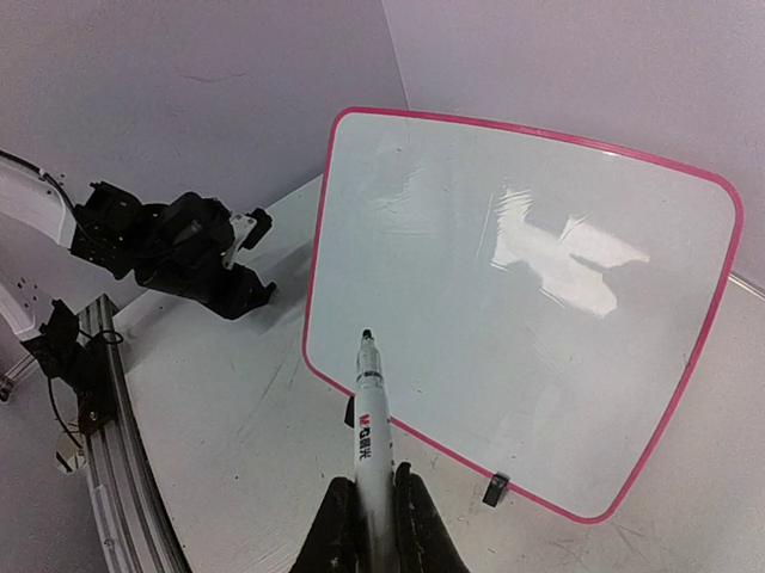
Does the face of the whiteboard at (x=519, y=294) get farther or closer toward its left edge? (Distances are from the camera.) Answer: Farther.
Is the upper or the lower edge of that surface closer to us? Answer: Upper.
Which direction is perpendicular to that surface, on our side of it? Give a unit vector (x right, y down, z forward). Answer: x=-0.61, y=0.14, z=-0.78
